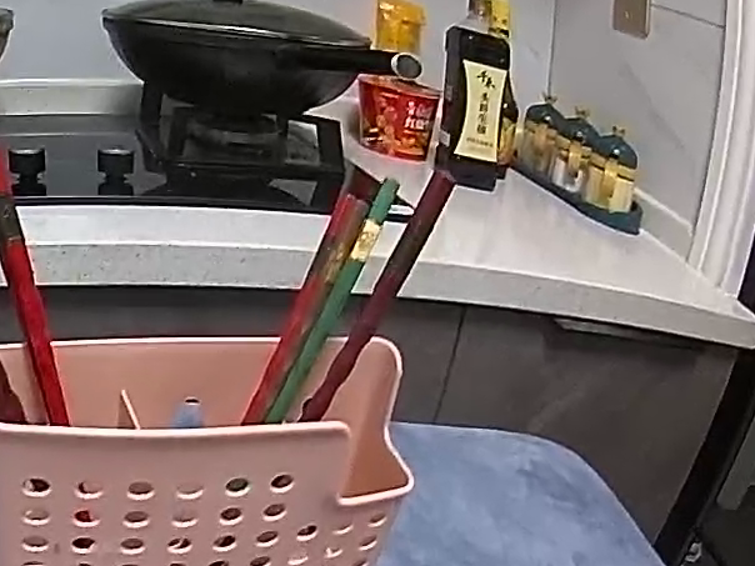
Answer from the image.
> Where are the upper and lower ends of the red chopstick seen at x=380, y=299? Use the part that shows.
x=447, y=172 and x=307, y=423
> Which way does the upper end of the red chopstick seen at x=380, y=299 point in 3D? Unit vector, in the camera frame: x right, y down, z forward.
[0.50, -0.84, -0.21]
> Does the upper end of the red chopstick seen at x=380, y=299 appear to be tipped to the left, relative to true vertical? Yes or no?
no
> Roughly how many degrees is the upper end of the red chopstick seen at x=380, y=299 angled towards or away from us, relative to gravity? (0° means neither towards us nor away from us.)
away from us by 7 degrees
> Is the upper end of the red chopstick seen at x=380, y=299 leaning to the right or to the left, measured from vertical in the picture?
to the right
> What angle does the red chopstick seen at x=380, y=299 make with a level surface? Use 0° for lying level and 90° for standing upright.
72 degrees
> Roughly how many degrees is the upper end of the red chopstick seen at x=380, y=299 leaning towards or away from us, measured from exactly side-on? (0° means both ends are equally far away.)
towards us by 13 degrees
